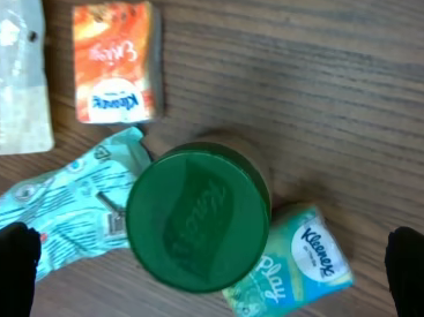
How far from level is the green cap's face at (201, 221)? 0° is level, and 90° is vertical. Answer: 1 degree.
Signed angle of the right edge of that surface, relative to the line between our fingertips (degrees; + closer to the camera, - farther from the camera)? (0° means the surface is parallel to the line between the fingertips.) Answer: 8
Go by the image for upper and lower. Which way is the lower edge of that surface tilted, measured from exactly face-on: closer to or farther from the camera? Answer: Farther.
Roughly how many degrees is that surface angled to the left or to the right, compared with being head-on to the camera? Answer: 11 degrees left.
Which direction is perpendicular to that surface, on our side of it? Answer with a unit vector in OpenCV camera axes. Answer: x=-0.16, y=0.12, z=-0.98
